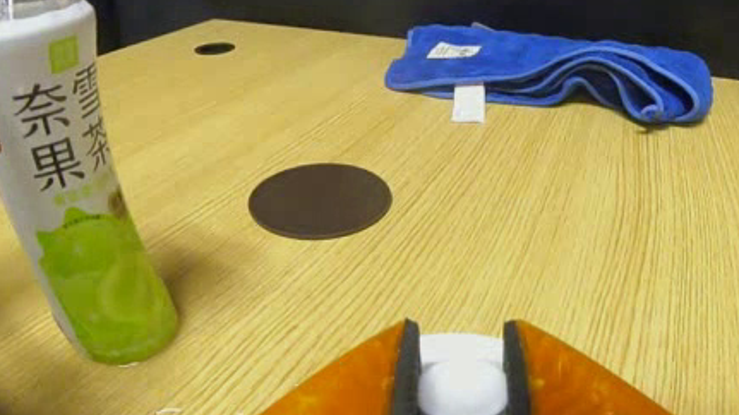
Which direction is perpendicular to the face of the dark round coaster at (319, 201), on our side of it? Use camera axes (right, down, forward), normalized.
[-0.07, -0.82, -0.56]
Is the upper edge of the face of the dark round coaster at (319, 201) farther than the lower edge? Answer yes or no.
yes
